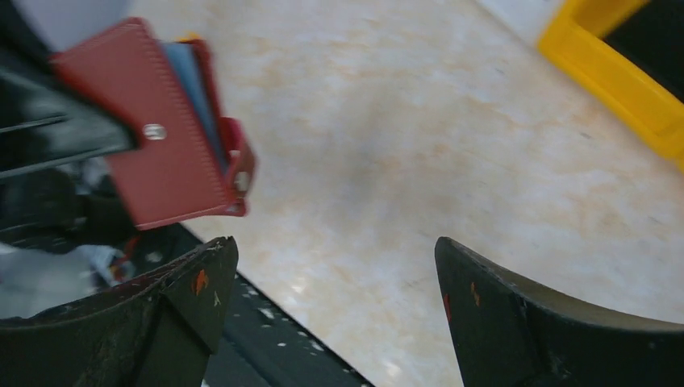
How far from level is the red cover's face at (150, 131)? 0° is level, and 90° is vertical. 37°
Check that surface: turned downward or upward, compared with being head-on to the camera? downward
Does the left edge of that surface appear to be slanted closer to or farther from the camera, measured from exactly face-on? farther from the camera
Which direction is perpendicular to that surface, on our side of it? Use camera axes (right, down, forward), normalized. (-0.21, 0.43, -0.88)
